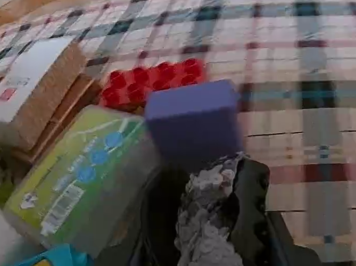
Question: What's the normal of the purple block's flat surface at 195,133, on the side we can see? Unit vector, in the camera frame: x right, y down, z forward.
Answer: [-0.07, 0.68, -0.73]

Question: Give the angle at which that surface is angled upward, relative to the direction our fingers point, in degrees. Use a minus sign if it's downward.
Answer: -29

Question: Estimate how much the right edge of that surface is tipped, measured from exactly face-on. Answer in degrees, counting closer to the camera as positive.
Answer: 2

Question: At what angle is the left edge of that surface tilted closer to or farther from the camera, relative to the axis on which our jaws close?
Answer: 0 degrees

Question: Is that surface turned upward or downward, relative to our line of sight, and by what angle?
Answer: Downward by 43 degrees

